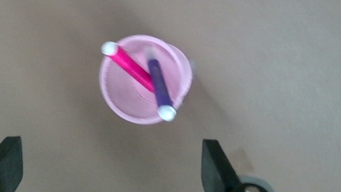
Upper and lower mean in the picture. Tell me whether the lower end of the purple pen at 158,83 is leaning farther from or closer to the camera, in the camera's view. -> closer
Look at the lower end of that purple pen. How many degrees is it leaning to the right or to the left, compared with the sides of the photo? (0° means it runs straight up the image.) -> 15 deg right
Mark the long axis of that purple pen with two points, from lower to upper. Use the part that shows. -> 169,121 and 149,47
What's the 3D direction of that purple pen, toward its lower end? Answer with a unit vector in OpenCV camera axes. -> (0.18, 0.59, -0.79)
